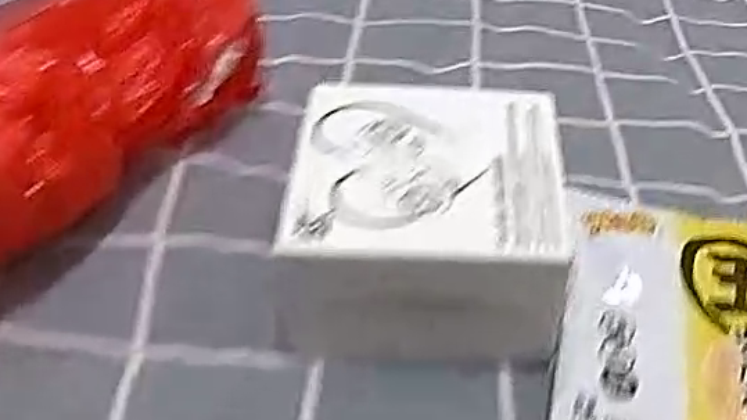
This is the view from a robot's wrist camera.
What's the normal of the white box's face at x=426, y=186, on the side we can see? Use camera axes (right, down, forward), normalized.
[-0.03, -0.73, -0.68]
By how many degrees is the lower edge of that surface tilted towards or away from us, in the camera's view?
48° towards
